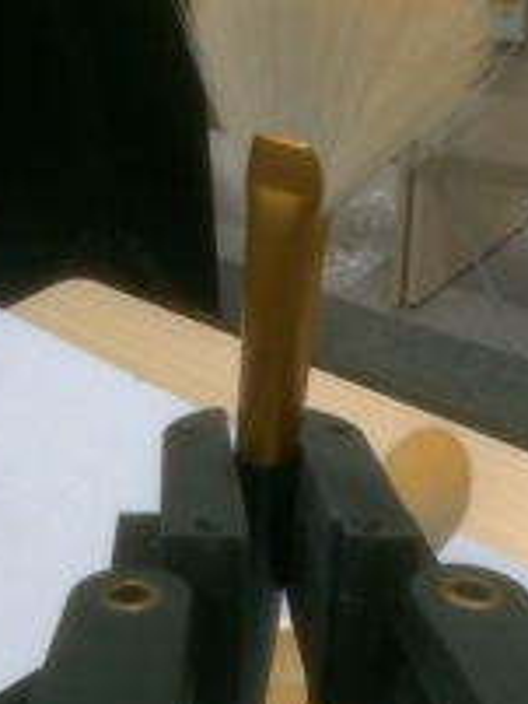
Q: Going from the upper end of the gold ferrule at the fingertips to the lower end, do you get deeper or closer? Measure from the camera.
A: deeper
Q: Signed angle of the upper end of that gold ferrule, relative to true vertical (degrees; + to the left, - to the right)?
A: -3
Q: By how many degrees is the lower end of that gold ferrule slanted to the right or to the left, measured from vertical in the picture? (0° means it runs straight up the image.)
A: 4° to the left
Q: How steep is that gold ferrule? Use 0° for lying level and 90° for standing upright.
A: 80°
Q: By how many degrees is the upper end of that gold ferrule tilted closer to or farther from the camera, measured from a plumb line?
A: 9° farther from the camera
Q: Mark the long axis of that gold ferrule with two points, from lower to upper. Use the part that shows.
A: x=271, y=465 and x=295, y=139
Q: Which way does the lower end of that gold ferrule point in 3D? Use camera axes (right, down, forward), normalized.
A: (-0.06, 0.92, 0.39)
